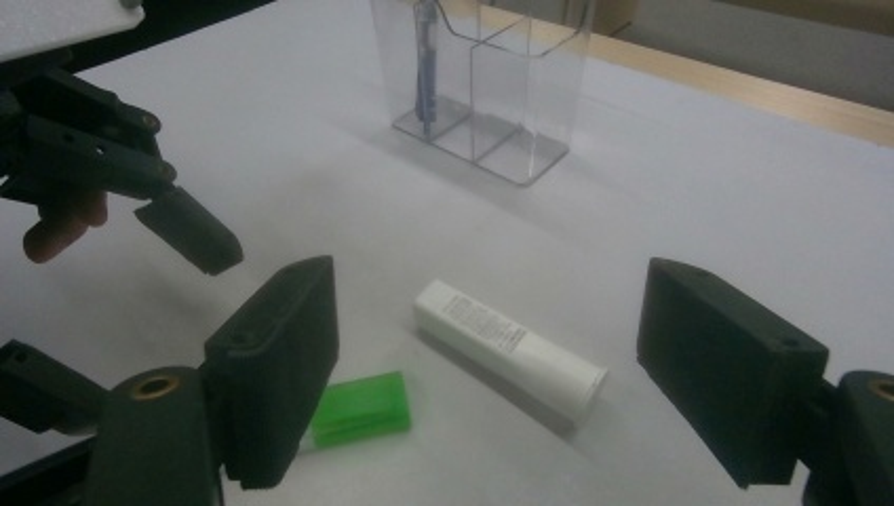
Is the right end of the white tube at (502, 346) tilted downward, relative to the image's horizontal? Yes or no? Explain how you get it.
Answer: Ends: right (594, 399); left (418, 298)
Result: yes
